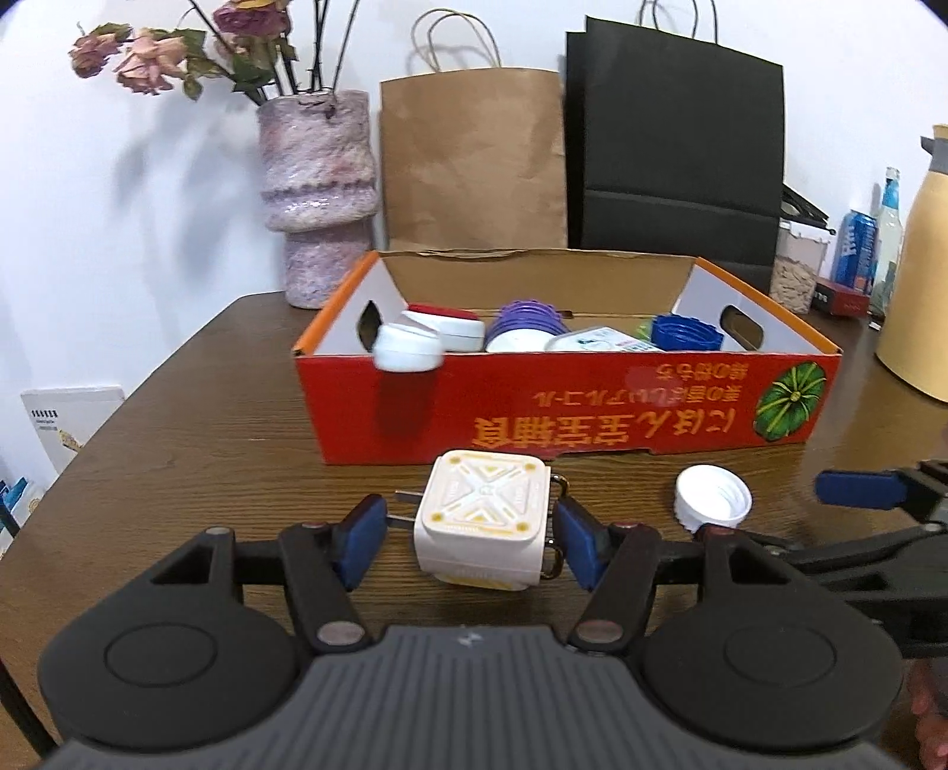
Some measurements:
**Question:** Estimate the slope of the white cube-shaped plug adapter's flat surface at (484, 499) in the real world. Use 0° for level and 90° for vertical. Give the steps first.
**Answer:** Normal (right, down, forward): (-0.04, -0.83, -0.56)
Up: (-0.01, -0.86, -0.50)
Result: 4 deg.

